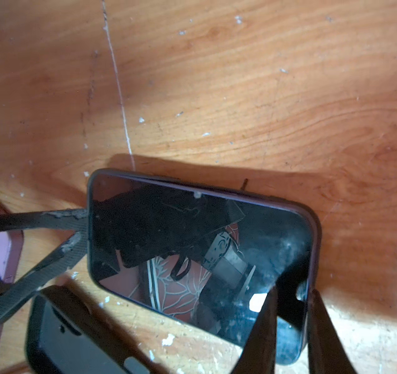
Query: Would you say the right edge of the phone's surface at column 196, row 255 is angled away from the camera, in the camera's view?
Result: No.
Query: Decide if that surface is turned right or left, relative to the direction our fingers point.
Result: Left.
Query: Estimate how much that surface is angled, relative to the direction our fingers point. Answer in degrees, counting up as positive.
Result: 21
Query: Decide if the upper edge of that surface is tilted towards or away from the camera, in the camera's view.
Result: Towards the camera.
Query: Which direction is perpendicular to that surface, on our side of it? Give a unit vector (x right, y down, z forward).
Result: x=-0.65, y=0.12, z=-0.75
